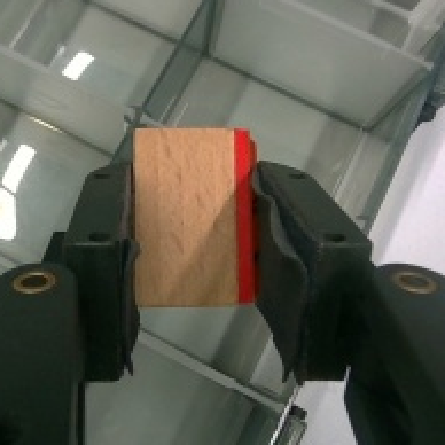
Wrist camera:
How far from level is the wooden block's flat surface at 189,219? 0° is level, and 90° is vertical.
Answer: 11 degrees.
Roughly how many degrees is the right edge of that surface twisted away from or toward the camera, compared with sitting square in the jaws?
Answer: 2 degrees away from the camera.
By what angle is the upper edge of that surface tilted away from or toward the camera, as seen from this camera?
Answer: 2 degrees away from the camera.
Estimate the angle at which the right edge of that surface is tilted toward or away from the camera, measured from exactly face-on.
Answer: 5 degrees away from the camera.
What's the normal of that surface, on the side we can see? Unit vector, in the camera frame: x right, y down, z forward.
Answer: (0.15, -0.04, -0.99)
